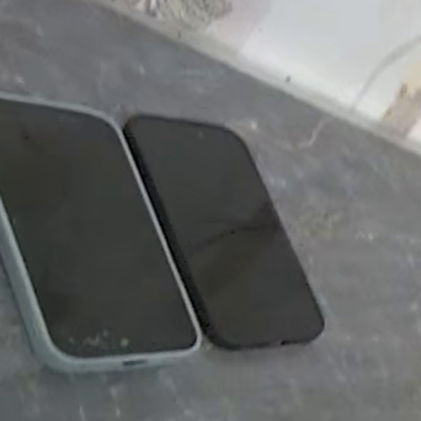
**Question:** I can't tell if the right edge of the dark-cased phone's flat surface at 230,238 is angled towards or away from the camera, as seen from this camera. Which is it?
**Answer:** away

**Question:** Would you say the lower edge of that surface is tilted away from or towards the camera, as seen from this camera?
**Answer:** towards

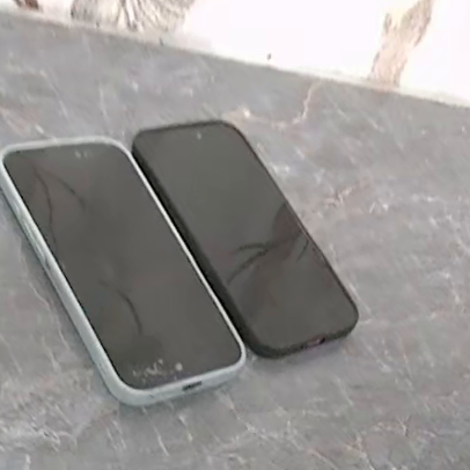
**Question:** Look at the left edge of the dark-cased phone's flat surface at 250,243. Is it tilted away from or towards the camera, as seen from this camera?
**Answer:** towards

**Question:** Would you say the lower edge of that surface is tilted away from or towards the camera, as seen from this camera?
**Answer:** towards

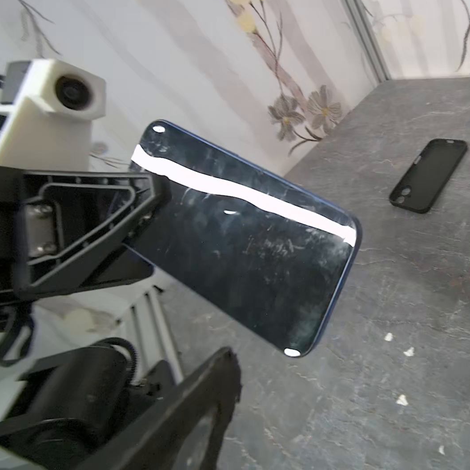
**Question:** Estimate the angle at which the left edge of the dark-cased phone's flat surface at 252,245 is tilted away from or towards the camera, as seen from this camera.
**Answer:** away by 36°

